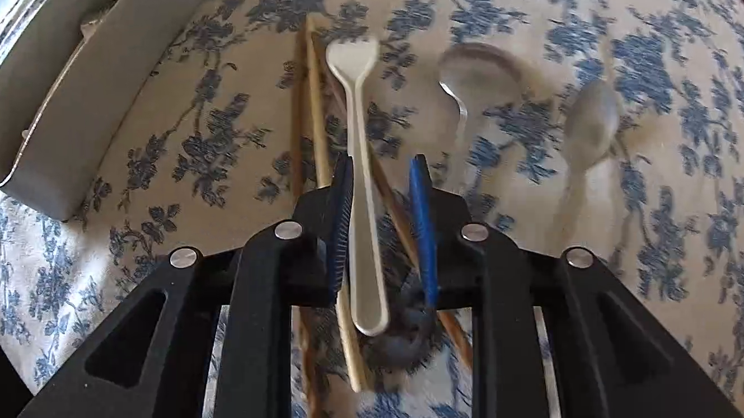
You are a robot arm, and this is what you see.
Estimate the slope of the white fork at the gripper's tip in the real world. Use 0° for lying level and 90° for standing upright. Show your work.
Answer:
Ends: upper (352, 38); lower (374, 335)
Axis, lower to upper (right, down, forward): x=-0.08, y=-0.98, z=0.20
Up: x=-0.07, y=-0.23, z=-0.97
Result: 2 deg
